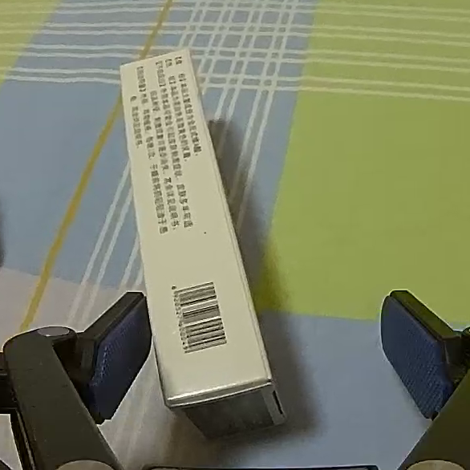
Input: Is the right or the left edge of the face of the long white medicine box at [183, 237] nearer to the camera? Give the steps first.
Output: Normal (right, down, forward): x=-0.17, y=-0.51, z=-0.84
Result: right
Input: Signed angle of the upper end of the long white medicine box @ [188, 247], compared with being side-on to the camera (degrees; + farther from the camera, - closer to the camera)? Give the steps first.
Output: Ends: upper [151, 55]; lower [230, 437]
Axis, lower to upper (right, down, forward): x=-0.21, y=-0.82, z=0.54
Result: 36
